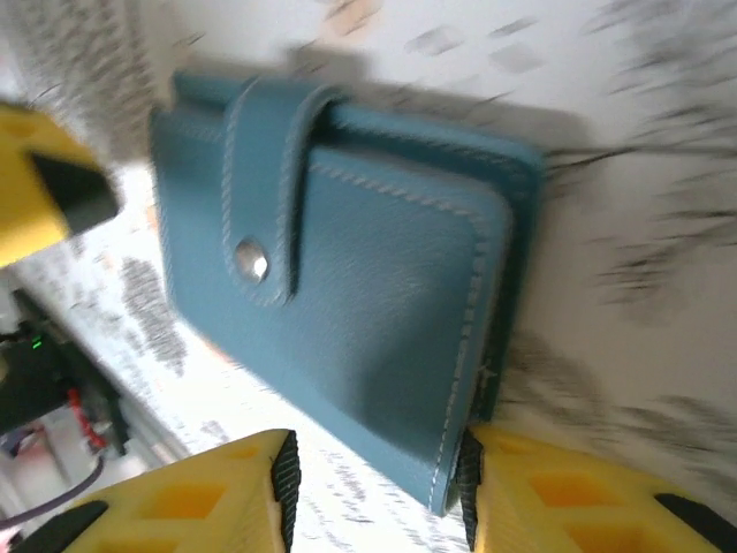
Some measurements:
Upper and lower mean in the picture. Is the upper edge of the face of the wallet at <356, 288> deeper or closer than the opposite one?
Closer.
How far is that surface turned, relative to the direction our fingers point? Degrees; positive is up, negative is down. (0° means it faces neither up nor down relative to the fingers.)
2
